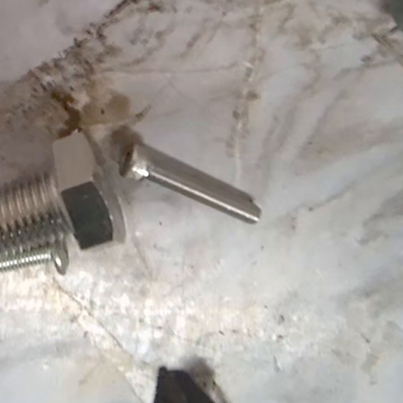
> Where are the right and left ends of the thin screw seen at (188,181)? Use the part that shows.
(262,215) and (120,151)
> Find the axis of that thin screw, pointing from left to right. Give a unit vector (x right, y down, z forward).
(0.81, 0.33, 0.49)
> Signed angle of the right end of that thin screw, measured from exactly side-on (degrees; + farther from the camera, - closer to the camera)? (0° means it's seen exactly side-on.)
28
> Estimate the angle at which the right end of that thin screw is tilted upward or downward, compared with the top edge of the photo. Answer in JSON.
{"direction": "down", "degrees": 24}
